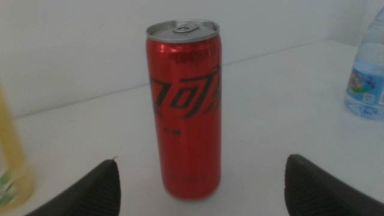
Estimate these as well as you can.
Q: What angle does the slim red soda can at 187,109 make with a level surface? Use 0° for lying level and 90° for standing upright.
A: 87 degrees
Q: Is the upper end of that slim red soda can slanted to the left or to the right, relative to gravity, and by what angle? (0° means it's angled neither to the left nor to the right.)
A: 0 degrees
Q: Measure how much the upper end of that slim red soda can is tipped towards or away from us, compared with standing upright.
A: towards by 3 degrees
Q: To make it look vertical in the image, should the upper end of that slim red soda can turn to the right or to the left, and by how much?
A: turn it right by 3 degrees
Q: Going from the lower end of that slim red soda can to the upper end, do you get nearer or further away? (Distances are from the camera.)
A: nearer
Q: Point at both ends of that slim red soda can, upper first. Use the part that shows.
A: 183,20 and 192,199
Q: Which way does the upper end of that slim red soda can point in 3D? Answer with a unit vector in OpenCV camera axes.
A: (-0.03, -0.84, -0.54)
